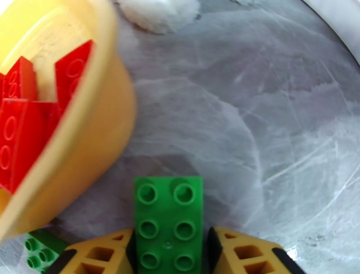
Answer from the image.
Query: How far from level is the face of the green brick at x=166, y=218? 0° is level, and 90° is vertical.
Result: 3 degrees.
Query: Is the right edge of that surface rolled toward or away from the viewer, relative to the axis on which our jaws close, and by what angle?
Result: Toward by 5 degrees.
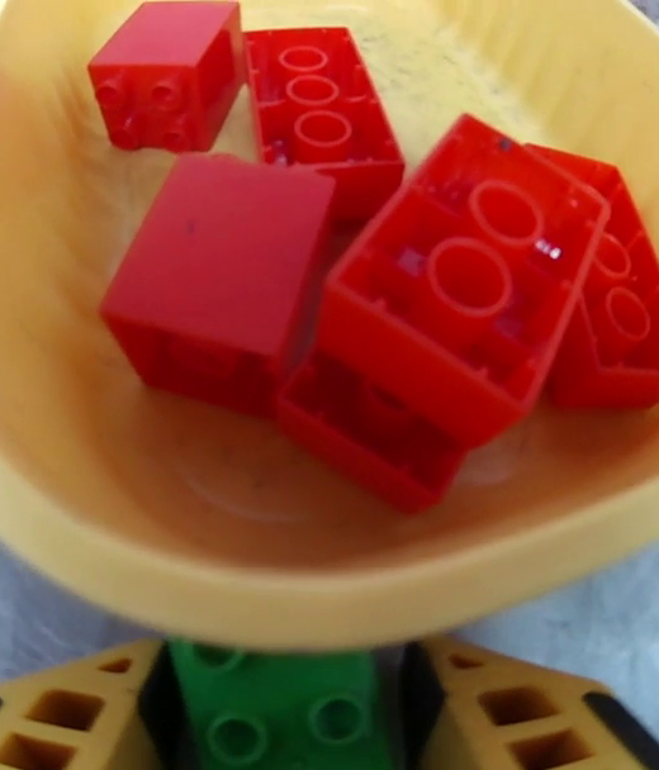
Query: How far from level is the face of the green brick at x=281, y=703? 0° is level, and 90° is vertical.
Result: 2 degrees.
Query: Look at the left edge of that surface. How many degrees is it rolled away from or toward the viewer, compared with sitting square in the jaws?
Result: 0 degrees.
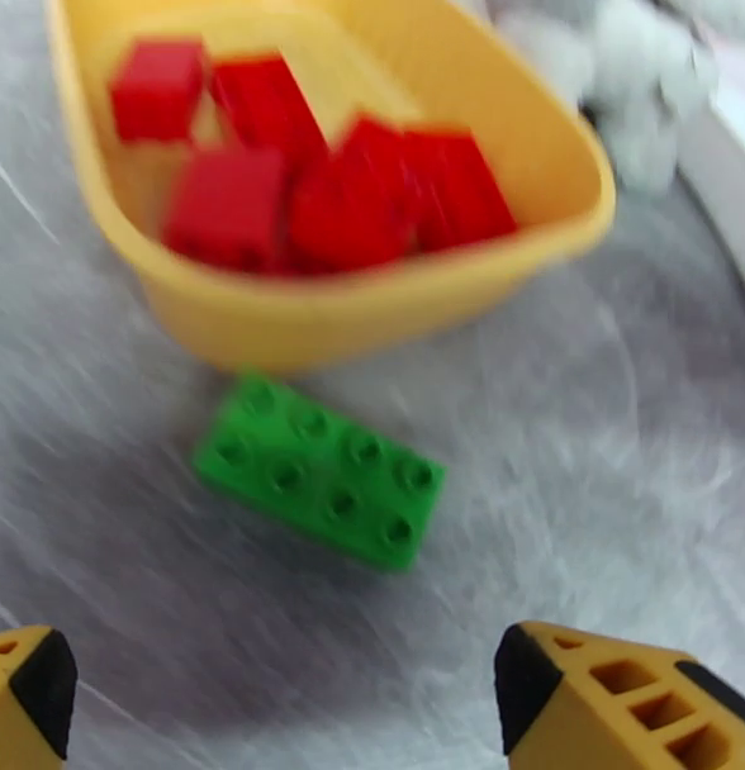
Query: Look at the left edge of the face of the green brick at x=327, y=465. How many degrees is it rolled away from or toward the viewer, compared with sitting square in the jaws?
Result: Toward by 6 degrees.
